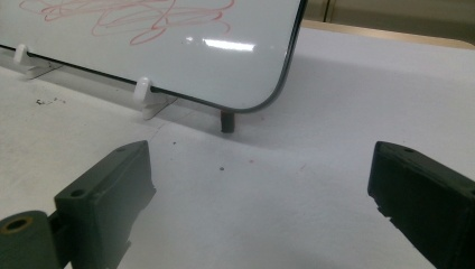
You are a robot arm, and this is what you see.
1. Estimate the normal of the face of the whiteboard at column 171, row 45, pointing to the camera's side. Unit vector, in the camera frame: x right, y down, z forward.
(-0.34, 0.00, -0.94)
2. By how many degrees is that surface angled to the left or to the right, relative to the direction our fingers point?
to the left by 21 degrees
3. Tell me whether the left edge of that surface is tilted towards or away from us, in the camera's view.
away from us
